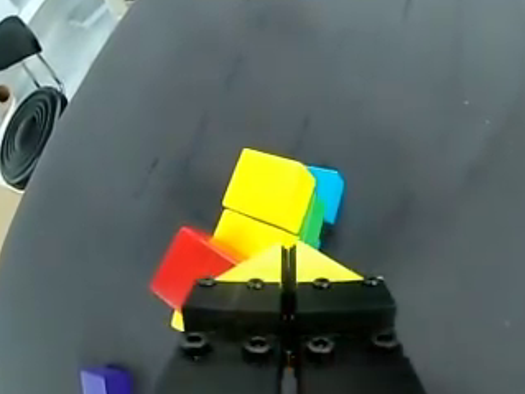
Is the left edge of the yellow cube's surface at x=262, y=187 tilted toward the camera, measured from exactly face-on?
no

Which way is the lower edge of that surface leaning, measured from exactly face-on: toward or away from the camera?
toward

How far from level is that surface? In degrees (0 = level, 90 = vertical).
2 deg

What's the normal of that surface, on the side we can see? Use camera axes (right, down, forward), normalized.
x=-0.33, y=-0.20, z=-0.92

